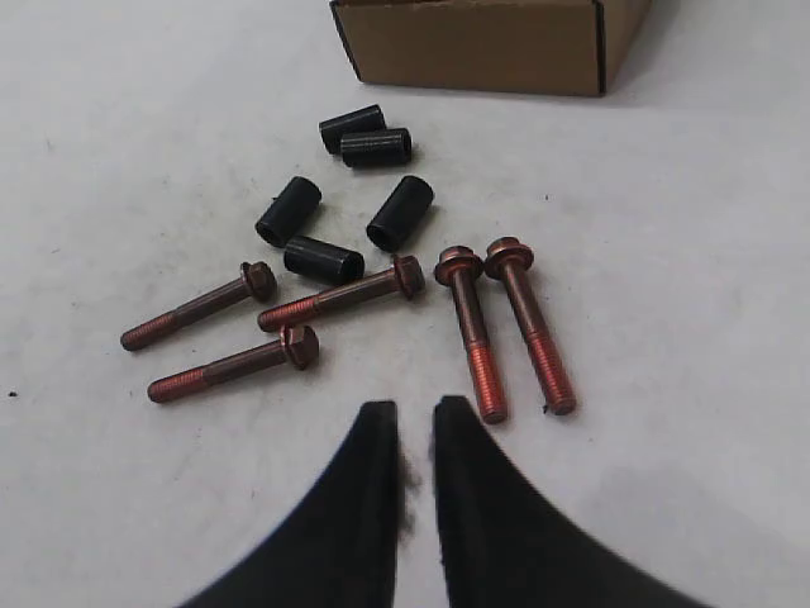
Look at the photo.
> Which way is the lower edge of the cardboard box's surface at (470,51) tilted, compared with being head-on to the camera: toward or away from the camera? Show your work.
Normal (right, down, forward): (-0.49, 0.75, -0.45)
Result: Away from the camera.
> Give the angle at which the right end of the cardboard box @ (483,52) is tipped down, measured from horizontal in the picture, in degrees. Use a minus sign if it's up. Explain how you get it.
Ends: right (643,55); left (332,48)
Result: 1
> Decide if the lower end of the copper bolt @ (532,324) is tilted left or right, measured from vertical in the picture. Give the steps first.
Ends: lower (566,414); upper (499,238)
Result: Right.
